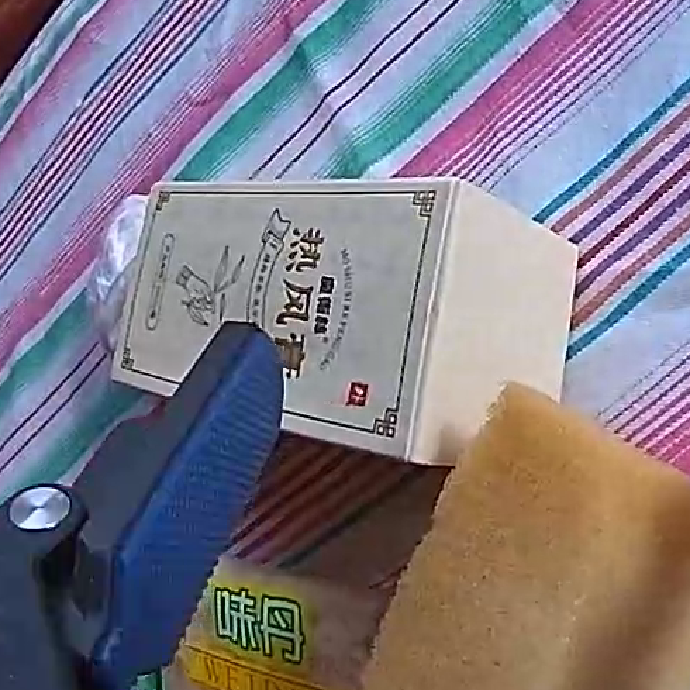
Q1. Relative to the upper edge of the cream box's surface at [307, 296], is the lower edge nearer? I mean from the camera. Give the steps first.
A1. Normal (right, down, forward): x=-0.66, y=-0.15, z=-0.73
Result: yes

